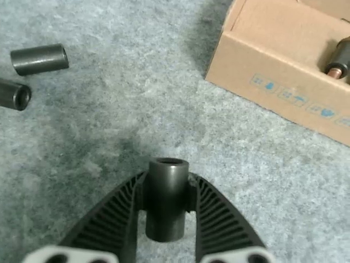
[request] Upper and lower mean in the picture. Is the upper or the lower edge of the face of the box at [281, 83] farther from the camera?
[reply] The lower edge.
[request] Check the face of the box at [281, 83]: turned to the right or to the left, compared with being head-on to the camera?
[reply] To the left.
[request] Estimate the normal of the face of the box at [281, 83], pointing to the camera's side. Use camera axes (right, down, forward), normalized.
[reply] [-0.39, 0.81, -0.43]
